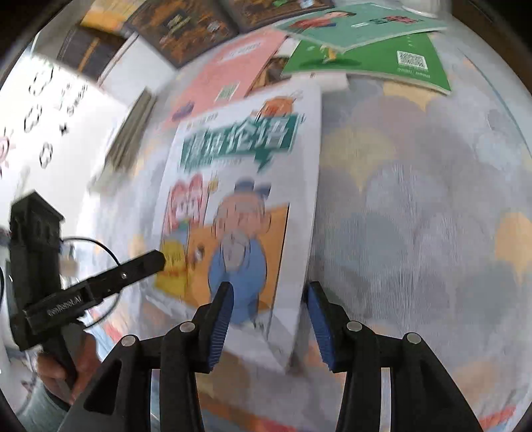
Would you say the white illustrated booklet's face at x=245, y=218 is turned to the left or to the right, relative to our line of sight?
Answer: Left
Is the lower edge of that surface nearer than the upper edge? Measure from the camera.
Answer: Yep
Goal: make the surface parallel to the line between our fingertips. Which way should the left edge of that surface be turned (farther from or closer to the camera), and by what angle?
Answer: Turn it closer to the camera by 26 degrees
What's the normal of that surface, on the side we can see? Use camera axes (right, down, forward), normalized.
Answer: x=-0.45, y=-0.24, z=-0.86
